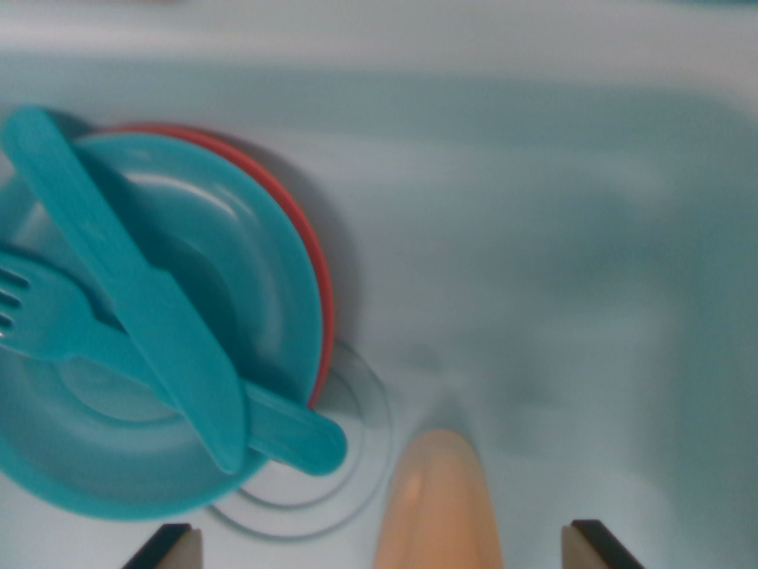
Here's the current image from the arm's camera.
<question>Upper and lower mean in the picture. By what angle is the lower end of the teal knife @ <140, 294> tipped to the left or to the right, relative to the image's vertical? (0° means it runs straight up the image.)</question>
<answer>35 degrees to the right</answer>
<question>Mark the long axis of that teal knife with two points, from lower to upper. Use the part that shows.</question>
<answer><253, 458> and <12, 112></answer>
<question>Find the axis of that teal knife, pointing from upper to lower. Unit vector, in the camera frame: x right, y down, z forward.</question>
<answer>[0.57, 0.82, -0.04]</answer>
